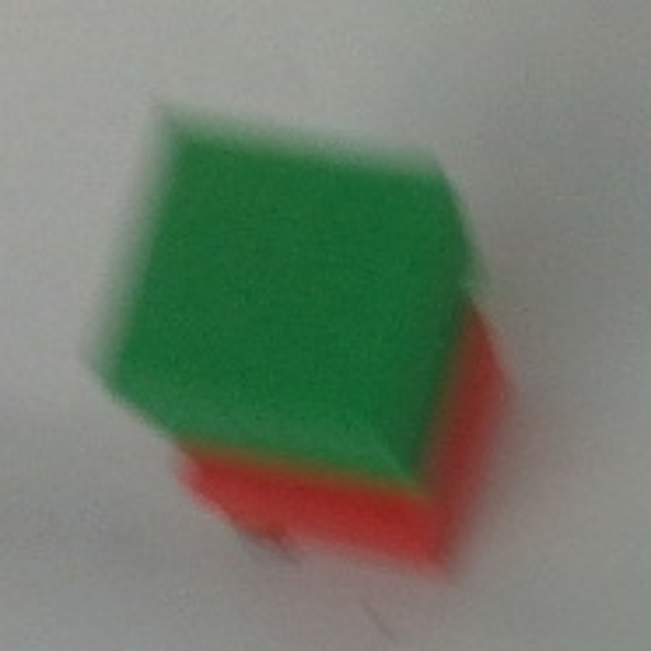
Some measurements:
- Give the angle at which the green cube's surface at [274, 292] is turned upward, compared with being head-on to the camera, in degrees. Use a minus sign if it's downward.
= 24
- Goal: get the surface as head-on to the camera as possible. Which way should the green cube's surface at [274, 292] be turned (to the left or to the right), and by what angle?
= turn it to the right by 11 degrees
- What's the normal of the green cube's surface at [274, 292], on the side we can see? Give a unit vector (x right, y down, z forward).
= x=-0.14, y=-0.39, z=-0.91
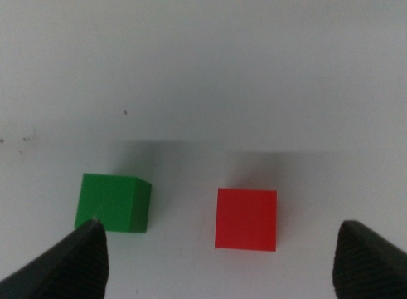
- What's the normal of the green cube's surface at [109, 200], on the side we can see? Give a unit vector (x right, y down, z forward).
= x=-0.12, y=-0.26, z=-0.96
